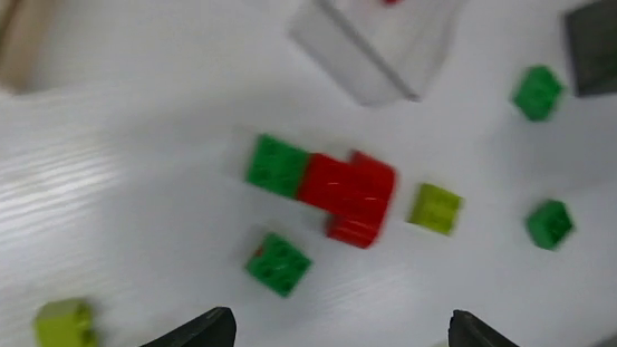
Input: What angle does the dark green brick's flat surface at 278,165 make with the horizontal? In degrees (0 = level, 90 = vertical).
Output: 6°
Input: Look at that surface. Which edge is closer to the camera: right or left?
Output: the left edge
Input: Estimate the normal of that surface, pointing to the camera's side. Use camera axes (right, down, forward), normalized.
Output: x=0.26, y=-0.03, z=-0.97
